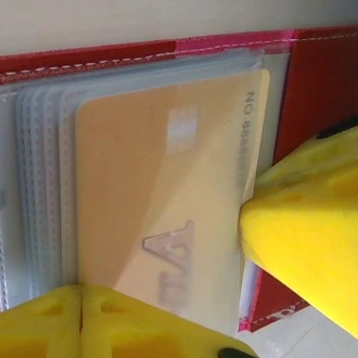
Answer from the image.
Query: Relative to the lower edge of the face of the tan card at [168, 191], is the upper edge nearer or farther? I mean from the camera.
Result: nearer
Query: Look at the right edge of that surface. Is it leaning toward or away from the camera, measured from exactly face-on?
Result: away from the camera
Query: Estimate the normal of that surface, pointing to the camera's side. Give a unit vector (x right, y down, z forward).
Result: [0.66, 0.34, -0.66]
